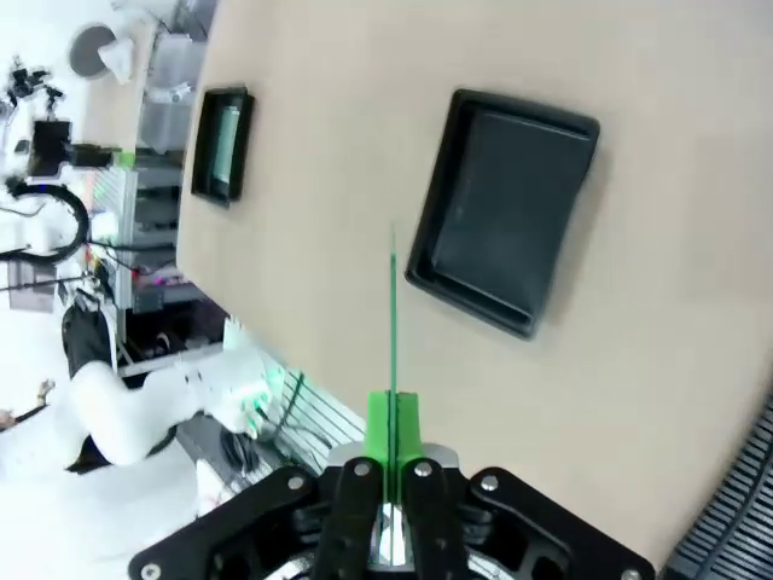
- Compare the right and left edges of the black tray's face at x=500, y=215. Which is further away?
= the left edge
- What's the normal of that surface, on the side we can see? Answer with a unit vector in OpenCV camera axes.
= [-0.63, 0.11, -0.77]
